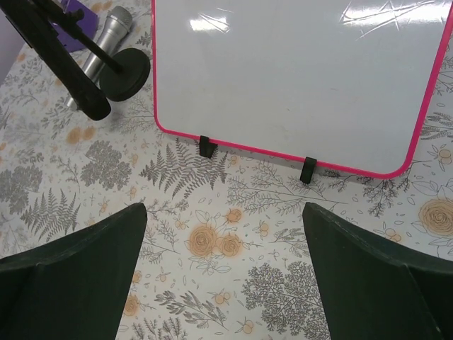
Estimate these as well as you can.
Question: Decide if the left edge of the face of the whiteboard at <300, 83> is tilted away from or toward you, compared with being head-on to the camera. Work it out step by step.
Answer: Normal (right, down, forward): (-0.51, 0.26, -0.82)
Result: Away

